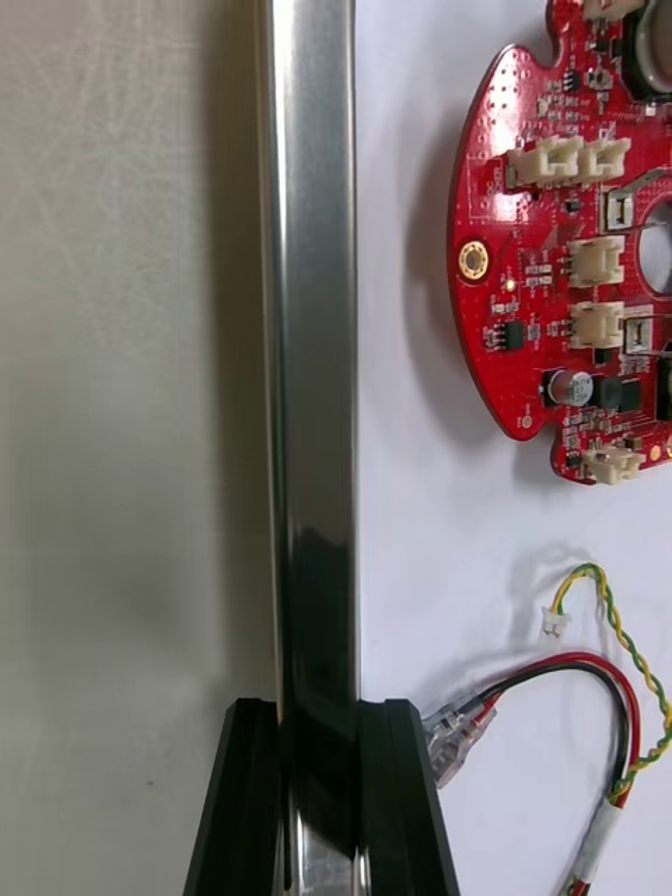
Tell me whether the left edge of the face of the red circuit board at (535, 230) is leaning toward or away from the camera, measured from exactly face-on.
Toward.

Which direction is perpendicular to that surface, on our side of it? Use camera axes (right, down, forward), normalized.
[0.29, 0.18, -0.94]

